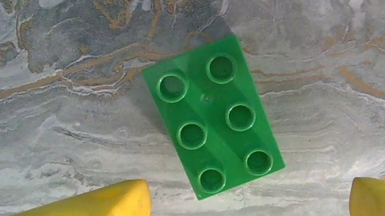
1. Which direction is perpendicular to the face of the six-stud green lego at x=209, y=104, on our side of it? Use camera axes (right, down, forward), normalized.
(-0.14, 0.24, -0.96)
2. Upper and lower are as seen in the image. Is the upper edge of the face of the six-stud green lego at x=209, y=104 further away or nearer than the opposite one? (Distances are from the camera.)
Nearer
